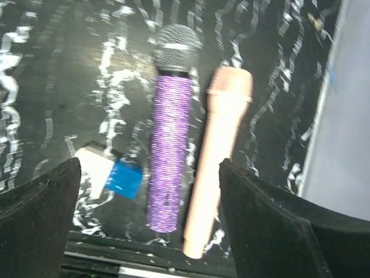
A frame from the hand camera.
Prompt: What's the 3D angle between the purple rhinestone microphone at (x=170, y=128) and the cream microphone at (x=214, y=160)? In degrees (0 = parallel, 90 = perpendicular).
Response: 7 degrees

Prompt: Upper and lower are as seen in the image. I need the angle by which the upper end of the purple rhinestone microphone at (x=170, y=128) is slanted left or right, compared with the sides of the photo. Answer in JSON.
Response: {"direction": "right", "degrees": 5}

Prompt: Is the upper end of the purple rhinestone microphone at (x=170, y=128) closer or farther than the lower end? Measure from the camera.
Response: closer

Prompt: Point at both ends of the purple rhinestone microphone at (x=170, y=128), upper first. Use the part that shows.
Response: (x=179, y=24) and (x=160, y=232)

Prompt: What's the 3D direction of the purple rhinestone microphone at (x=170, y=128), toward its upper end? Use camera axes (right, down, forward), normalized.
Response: x=0.10, y=-0.98, z=-0.16

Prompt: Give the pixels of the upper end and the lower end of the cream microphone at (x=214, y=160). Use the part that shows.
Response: (x=237, y=67) and (x=189, y=257)

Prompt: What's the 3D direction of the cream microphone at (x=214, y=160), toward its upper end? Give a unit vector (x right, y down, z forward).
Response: x=0.22, y=-0.96, z=-0.18

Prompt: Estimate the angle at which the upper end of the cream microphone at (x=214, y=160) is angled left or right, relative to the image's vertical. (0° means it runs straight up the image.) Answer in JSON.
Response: {"direction": "right", "degrees": 14}

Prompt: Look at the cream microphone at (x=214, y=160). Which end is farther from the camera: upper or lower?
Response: lower

